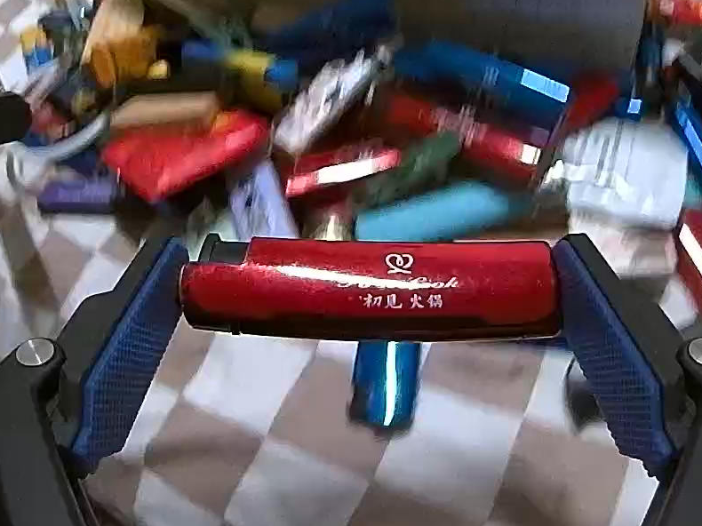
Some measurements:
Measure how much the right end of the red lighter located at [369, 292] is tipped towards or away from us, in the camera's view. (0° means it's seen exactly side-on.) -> 0°
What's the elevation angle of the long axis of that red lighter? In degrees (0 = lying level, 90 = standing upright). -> 11°
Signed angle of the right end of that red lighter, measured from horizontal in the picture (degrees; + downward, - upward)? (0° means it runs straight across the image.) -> 0
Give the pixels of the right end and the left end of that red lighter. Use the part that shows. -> [558, 284] and [180, 283]
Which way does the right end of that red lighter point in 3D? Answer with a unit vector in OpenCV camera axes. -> (1.00, 0.01, -0.04)
